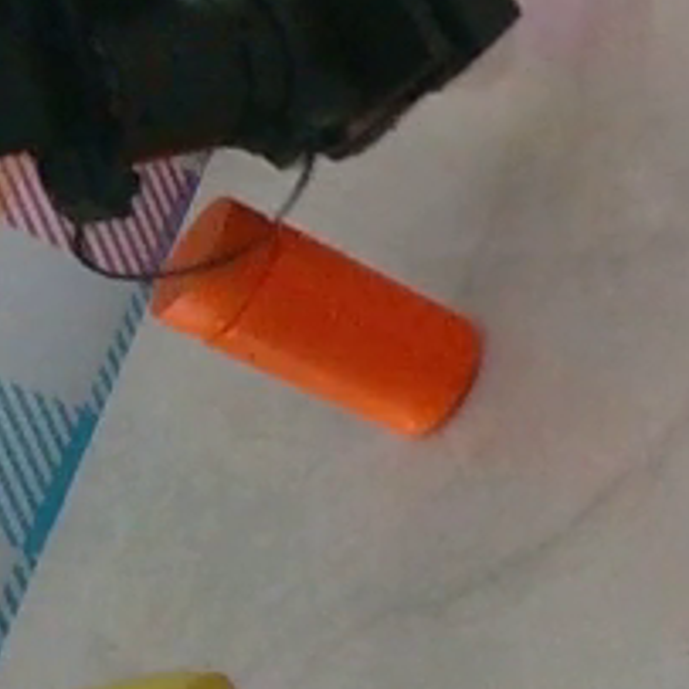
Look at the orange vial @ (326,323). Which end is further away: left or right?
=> Right.
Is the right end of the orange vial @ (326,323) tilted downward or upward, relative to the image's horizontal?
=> Down.
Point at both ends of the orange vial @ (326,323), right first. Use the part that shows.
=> (469,388) and (174,254)
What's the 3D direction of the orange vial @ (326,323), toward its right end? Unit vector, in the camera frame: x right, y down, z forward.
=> [0.83, 0.40, 0.39]
